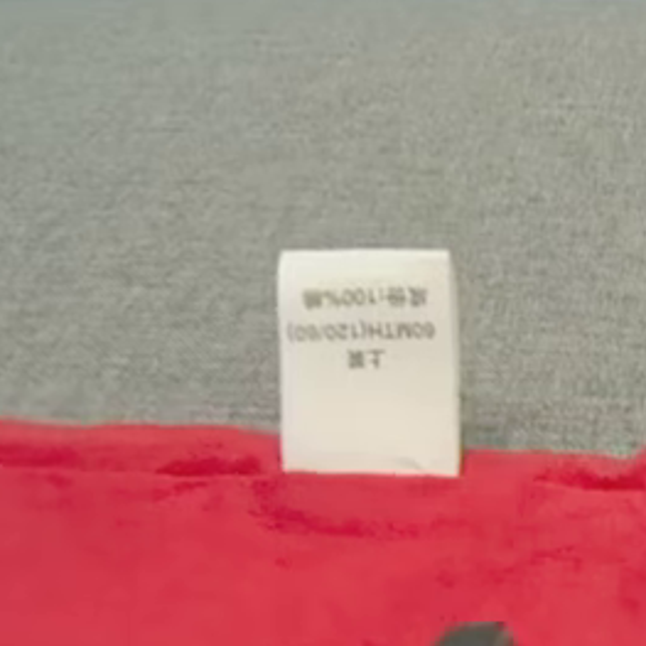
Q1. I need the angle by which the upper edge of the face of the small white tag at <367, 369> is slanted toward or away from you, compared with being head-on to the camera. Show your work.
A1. Normal (right, down, forward): (-0.31, 0.06, -0.95)
Result: 6 degrees toward

